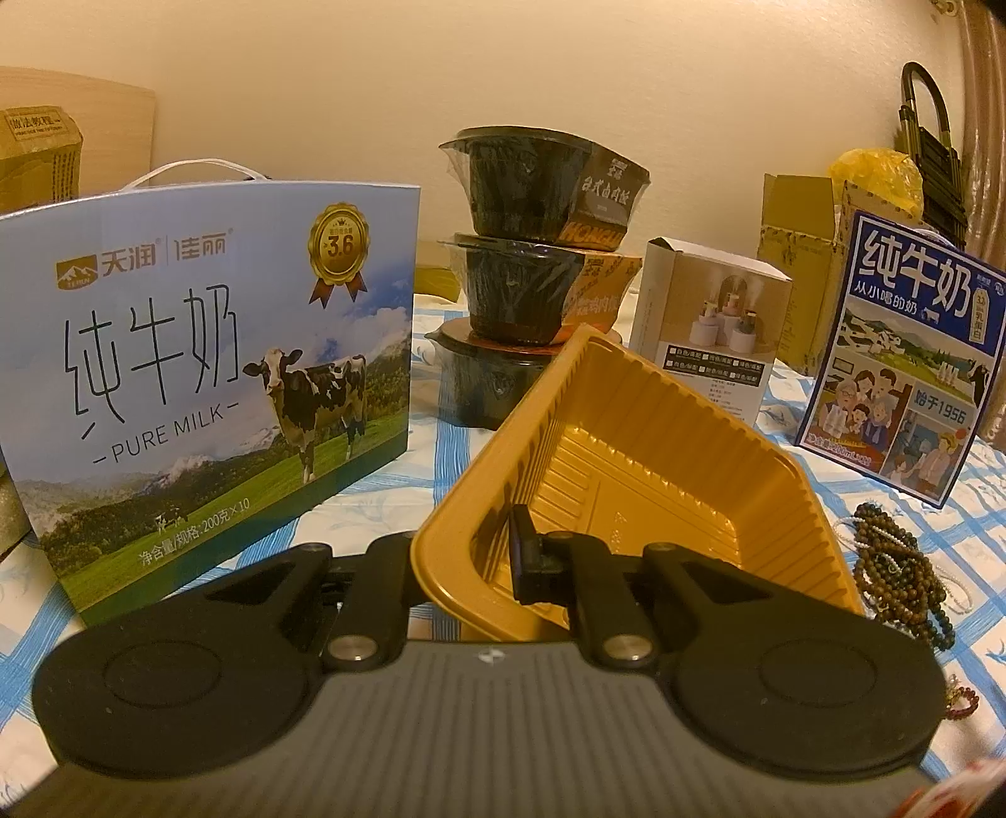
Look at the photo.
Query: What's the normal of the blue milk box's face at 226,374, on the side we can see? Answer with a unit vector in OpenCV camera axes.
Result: x=0.87, y=0.29, z=-0.40
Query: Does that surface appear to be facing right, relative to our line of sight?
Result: Yes
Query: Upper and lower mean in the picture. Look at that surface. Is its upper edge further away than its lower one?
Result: No
